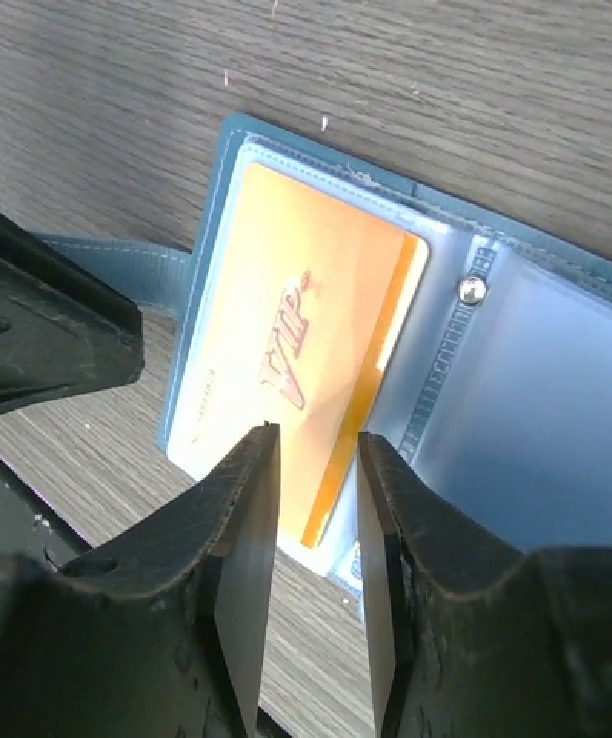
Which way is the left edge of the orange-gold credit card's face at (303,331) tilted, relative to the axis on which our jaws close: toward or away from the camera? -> away
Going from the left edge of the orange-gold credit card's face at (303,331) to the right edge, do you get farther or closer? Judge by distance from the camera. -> closer
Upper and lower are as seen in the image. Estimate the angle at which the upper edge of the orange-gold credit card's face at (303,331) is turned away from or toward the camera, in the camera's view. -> toward by 7°
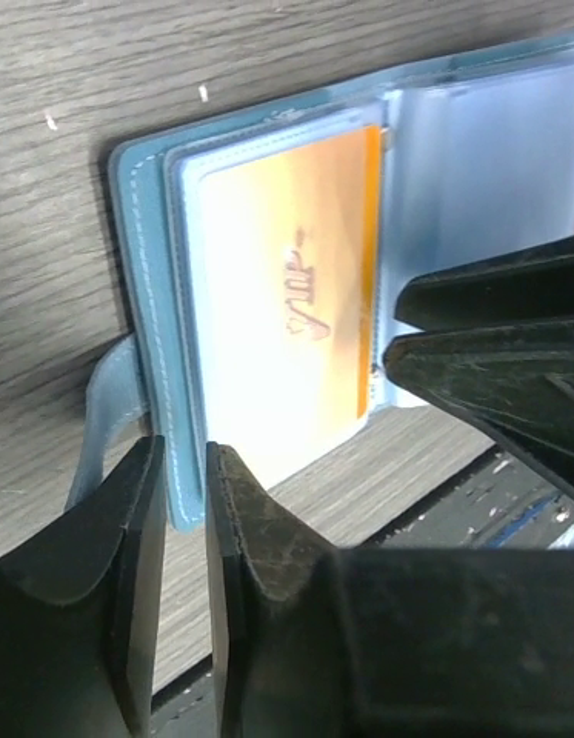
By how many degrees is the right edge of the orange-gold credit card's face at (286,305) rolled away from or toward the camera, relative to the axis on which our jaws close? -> away by 35°
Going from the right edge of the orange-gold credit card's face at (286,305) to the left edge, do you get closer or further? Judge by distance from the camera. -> closer
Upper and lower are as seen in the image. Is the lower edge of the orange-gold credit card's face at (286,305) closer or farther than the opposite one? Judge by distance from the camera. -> farther
